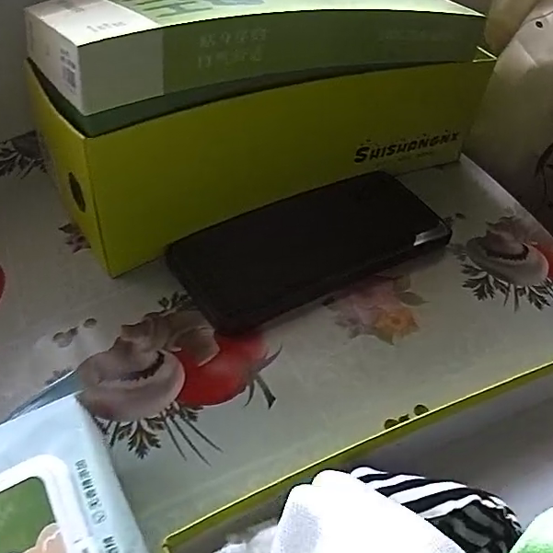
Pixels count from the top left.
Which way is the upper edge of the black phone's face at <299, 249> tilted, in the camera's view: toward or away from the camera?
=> Away from the camera
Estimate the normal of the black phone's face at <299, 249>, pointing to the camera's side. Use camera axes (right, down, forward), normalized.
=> x=0.05, y=-0.67, z=-0.74
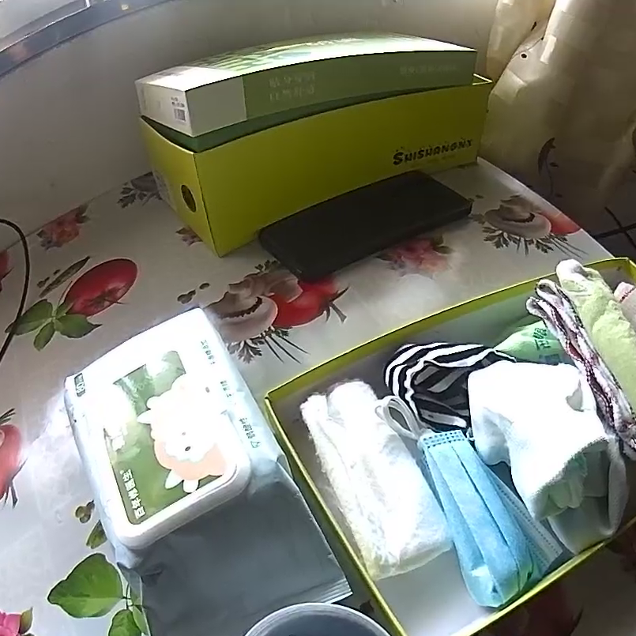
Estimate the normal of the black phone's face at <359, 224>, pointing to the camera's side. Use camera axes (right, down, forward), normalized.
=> x=-0.08, y=-0.67, z=-0.74
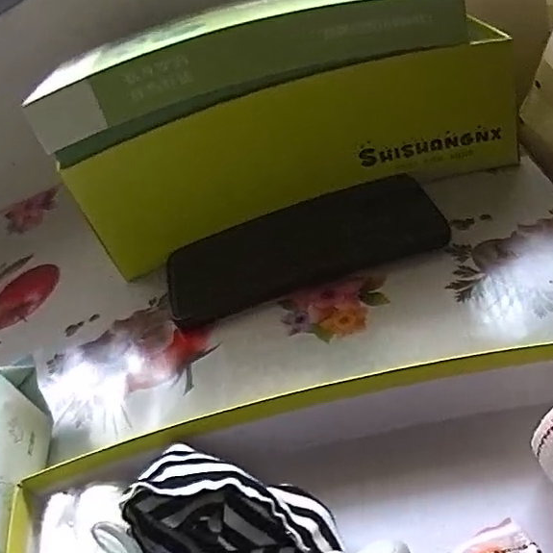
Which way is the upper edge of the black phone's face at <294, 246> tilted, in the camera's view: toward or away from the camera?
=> Away from the camera
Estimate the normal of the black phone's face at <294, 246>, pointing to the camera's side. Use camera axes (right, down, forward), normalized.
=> x=-0.29, y=-0.72, z=-0.63
